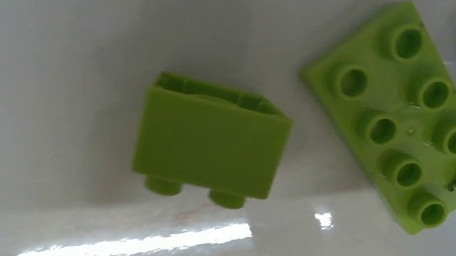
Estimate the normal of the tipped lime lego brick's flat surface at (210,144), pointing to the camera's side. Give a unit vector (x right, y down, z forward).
[0.08, 0.26, -0.96]
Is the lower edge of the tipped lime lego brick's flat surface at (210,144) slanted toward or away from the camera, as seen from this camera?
Away from the camera
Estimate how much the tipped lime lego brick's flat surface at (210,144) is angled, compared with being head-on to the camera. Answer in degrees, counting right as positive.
2
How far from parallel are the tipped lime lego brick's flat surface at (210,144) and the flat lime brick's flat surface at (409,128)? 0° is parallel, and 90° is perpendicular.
2 degrees
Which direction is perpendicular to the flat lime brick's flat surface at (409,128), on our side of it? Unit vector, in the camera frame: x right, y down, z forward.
[0.05, 0.28, -0.96]
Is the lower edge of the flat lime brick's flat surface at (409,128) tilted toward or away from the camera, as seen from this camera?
Away from the camera
